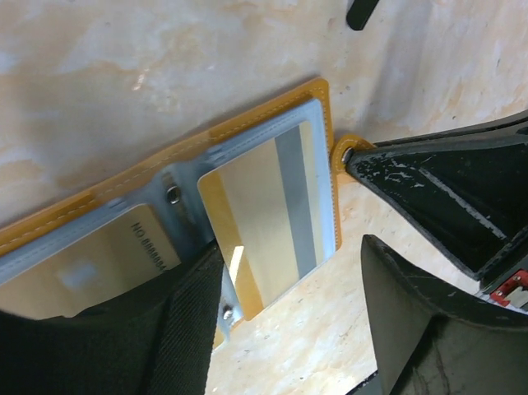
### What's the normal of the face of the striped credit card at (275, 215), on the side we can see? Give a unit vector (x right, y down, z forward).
[0.59, 0.37, -0.72]

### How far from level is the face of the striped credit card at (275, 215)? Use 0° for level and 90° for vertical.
2 deg

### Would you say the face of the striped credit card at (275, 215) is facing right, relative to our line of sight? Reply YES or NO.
YES

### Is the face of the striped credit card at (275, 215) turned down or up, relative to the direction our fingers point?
up

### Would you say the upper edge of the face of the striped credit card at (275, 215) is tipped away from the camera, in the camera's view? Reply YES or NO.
NO

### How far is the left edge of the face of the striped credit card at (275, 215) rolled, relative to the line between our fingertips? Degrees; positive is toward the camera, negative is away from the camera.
40

